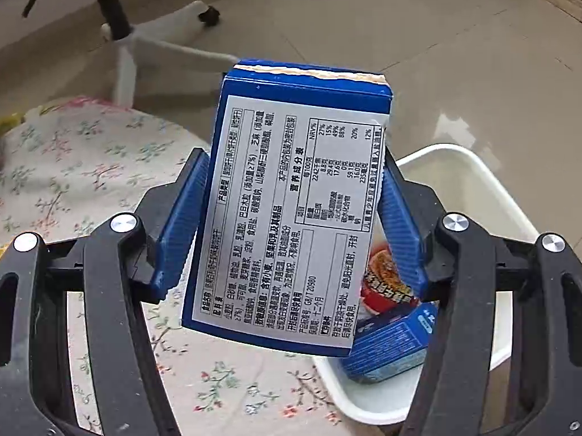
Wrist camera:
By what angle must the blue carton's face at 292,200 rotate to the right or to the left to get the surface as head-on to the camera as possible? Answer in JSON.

{"turn": "right", "degrees": 7}

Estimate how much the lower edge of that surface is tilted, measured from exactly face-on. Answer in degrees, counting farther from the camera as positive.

4

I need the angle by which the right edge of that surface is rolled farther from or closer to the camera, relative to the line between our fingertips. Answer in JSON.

{"direction": "closer", "degrees": 7}

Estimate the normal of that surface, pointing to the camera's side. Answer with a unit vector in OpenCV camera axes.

(-0.13, 0.12, -0.98)

